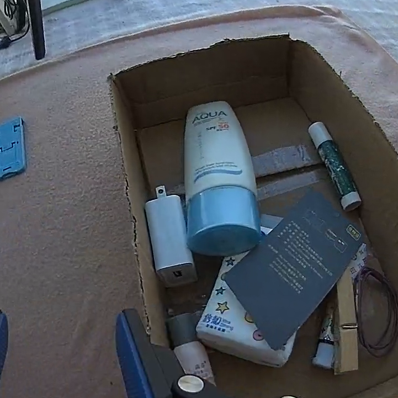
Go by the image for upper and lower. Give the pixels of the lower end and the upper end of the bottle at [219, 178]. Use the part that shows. [223, 255] and [209, 102]
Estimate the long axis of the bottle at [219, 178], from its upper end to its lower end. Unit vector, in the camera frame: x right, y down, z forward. [0.01, 0.73, -0.68]
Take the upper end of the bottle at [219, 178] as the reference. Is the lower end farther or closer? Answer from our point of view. Closer.
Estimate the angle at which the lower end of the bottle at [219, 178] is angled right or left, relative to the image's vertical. 5 deg right.
